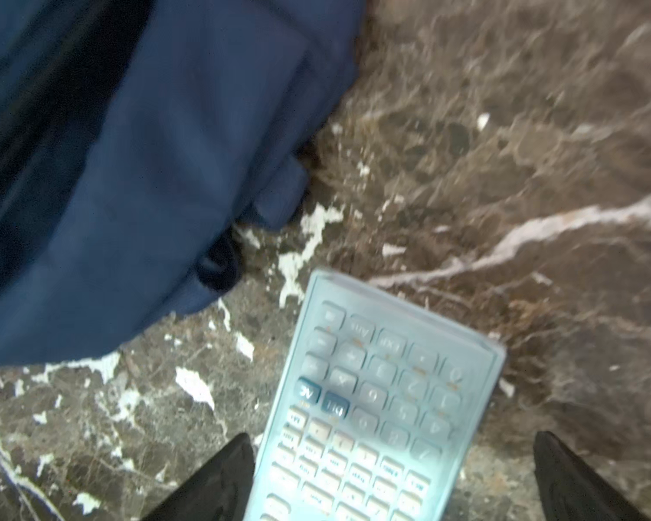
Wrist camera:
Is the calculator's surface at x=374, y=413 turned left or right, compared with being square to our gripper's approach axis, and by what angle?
left by 15 degrees
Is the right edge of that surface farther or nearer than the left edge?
nearer
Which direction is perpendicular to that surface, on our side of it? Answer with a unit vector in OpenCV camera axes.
(-0.44, 0.07, -0.89)
